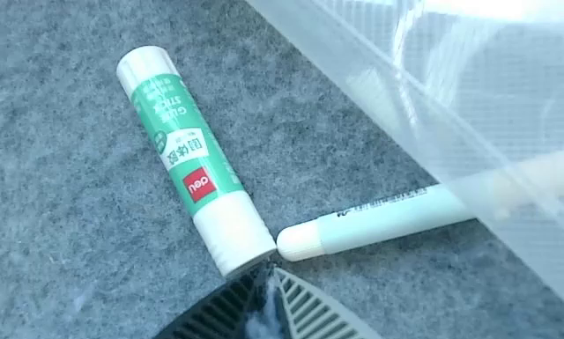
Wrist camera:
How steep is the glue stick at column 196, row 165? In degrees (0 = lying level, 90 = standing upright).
2 degrees
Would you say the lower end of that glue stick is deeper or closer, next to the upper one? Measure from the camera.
closer
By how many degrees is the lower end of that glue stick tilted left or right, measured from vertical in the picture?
right by 28 degrees
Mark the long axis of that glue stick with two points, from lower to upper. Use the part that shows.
column 251, row 267 and column 133, row 49
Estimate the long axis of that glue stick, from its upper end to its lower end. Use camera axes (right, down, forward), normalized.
x=0.49, y=0.84, z=-0.24
